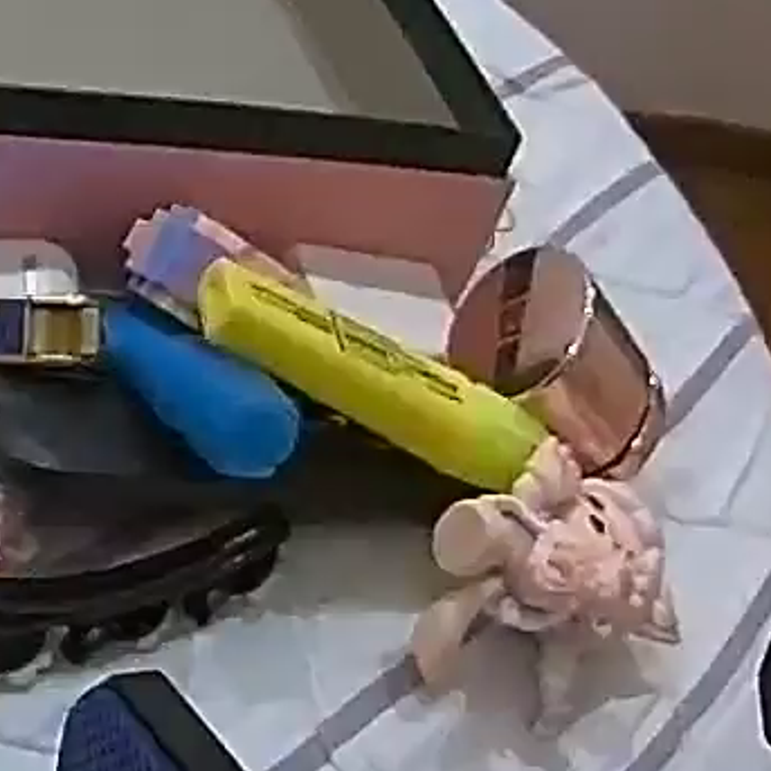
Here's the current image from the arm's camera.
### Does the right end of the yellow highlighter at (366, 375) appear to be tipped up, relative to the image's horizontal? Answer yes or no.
No

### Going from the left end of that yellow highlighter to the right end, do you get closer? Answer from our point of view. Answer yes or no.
No

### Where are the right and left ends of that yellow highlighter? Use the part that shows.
(530, 470) and (198, 284)

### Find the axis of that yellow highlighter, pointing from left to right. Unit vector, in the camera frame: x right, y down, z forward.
[0.76, 0.40, 0.51]

